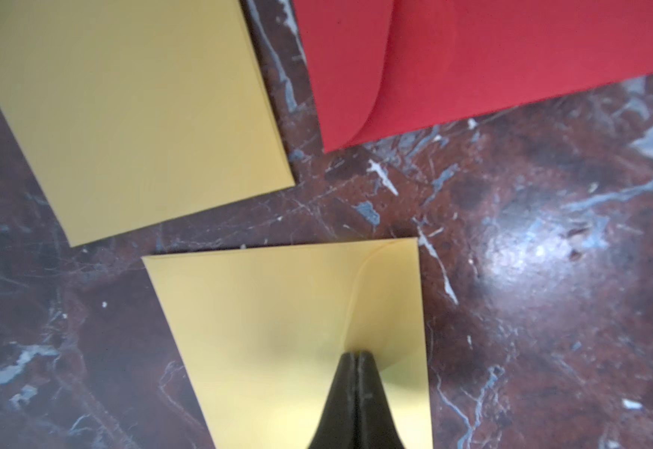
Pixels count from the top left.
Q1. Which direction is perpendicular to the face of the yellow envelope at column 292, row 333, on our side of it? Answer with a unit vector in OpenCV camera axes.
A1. x=-0.31, y=0.29, z=-0.90

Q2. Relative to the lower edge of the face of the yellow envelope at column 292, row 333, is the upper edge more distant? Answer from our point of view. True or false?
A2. false

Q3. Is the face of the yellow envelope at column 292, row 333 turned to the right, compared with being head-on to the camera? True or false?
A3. false

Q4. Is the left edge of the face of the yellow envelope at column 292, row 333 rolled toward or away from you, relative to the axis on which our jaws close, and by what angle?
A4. 12 degrees away from me

